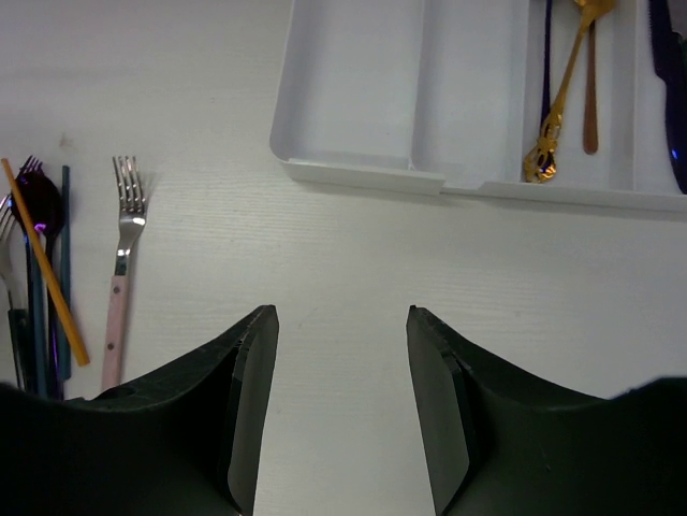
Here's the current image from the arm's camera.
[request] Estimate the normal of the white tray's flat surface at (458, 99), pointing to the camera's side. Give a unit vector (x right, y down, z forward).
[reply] [-0.09, -0.13, -0.99]
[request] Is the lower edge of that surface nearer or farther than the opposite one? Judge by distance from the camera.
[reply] Nearer
